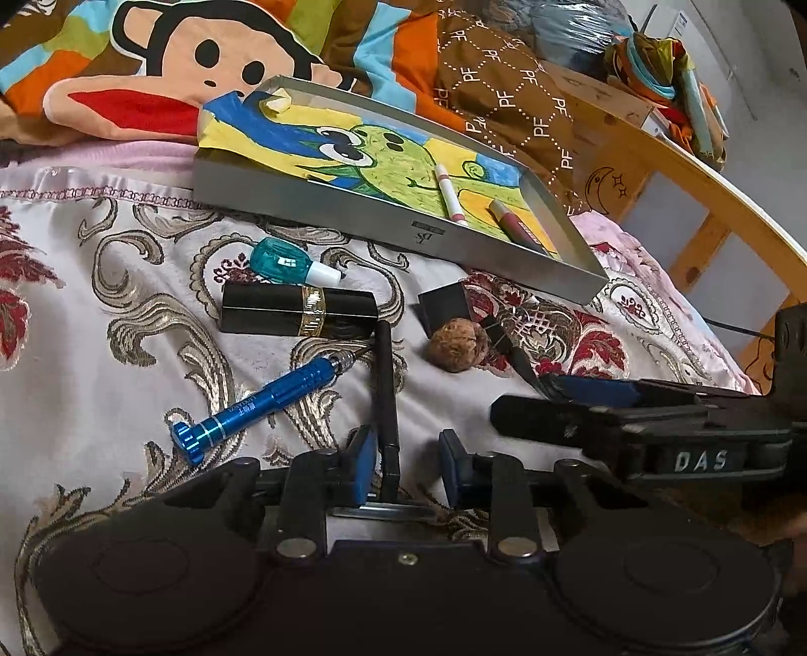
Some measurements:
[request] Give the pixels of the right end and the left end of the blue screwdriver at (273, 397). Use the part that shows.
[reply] (370, 344) and (178, 451)
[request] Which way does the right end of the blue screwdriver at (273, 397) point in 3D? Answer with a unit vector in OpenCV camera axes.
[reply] x=0.59, y=-0.32, z=0.75
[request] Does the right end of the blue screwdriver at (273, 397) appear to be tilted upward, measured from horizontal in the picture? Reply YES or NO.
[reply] YES
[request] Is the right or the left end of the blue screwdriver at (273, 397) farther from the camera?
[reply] Right
